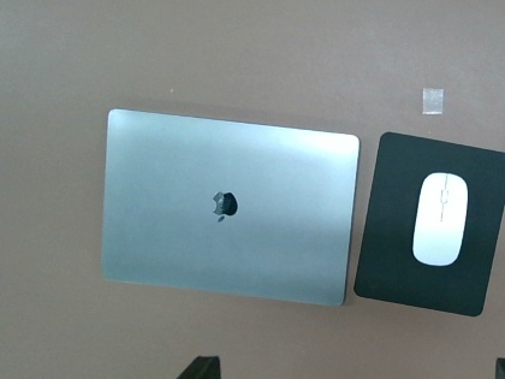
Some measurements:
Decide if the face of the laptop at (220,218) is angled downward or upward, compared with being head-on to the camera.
Downward.

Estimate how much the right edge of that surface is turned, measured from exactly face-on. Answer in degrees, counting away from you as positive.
-21

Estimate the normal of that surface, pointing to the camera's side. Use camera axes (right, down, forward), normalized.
[-0.29, 0.12, -0.95]

